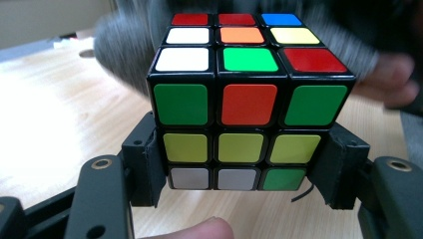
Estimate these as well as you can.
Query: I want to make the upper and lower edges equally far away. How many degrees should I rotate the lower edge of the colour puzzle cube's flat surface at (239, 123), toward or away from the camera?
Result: Turn it 39 deg toward the camera.
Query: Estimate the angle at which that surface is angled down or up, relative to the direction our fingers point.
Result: 21 deg down.
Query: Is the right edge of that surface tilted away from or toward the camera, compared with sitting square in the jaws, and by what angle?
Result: 2 deg toward.
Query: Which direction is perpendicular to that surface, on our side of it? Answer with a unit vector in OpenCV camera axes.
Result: (-0.03, 0.62, -0.79)
